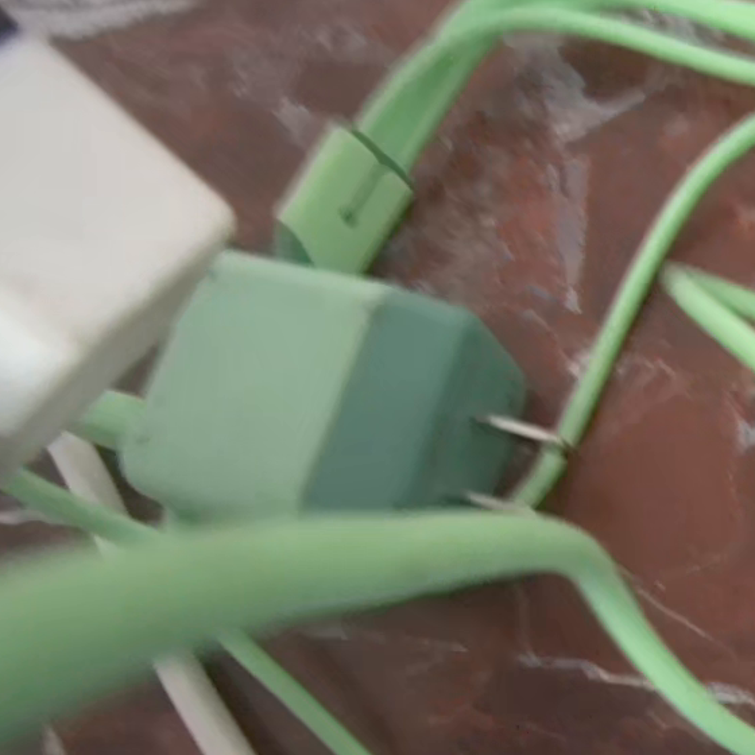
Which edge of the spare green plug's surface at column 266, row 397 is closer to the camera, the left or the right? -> right
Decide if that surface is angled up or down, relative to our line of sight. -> up
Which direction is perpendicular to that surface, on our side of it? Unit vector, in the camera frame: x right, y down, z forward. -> (-0.54, -0.42, -0.73)
